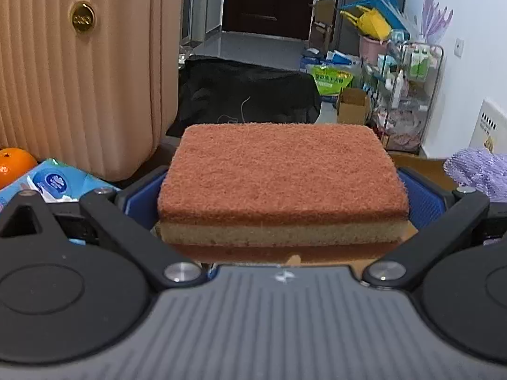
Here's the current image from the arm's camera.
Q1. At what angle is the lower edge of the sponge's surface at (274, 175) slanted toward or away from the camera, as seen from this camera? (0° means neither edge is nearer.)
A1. 50 degrees toward

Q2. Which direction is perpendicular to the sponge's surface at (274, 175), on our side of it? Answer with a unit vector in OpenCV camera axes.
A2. (-0.03, -0.74, -0.67)

